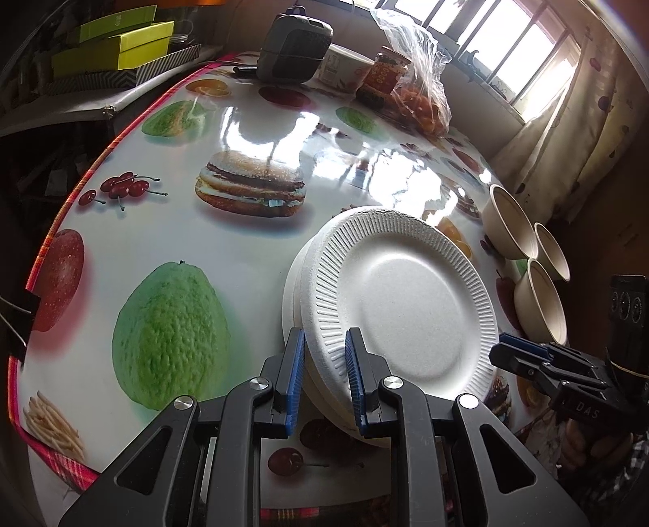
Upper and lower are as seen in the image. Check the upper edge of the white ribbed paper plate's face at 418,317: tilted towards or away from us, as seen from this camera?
Away.
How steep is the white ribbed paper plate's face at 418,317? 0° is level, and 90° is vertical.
2 deg.
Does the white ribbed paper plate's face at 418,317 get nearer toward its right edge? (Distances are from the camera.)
No.
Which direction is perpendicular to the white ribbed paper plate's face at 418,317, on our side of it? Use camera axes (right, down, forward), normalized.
x=0.35, y=-0.47, z=-0.81
